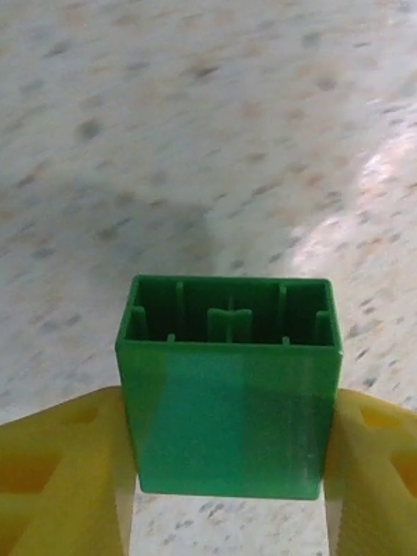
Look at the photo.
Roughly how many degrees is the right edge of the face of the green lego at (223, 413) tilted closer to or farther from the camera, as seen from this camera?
5 deg closer to the camera.
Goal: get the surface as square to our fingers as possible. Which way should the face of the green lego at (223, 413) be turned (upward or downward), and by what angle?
Turn it 3 deg upward.
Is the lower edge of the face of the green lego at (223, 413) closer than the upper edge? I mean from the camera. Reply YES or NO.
NO
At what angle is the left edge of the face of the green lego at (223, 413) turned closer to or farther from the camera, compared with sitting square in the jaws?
2 deg farther from the camera.
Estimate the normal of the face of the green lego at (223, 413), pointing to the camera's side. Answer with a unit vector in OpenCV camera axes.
(-0.08, 0.59, -0.80)
